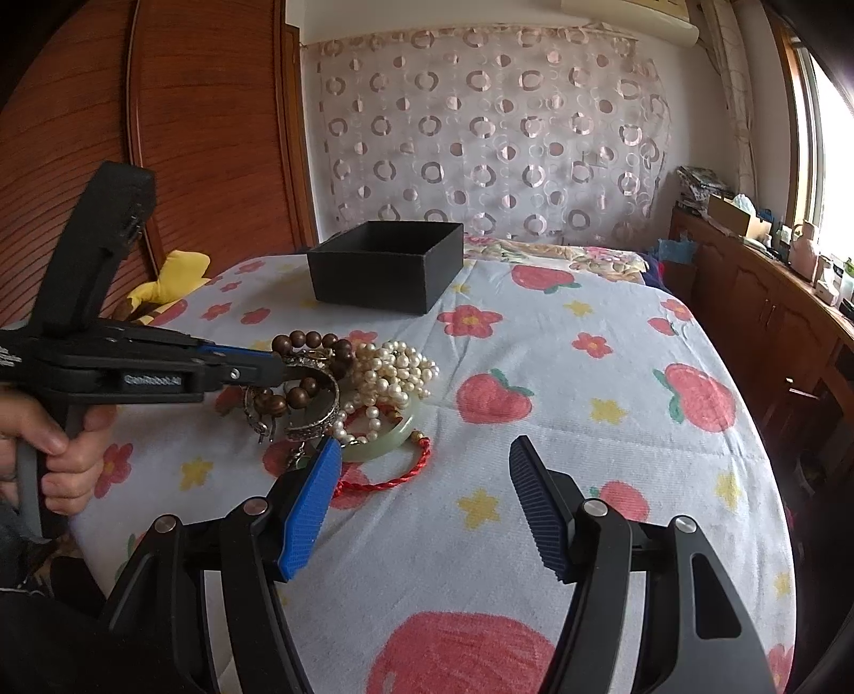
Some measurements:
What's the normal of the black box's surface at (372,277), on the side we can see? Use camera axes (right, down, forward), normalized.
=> [-0.36, 0.55, -0.76]
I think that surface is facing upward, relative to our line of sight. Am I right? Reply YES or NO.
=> NO
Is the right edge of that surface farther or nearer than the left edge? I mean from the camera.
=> nearer
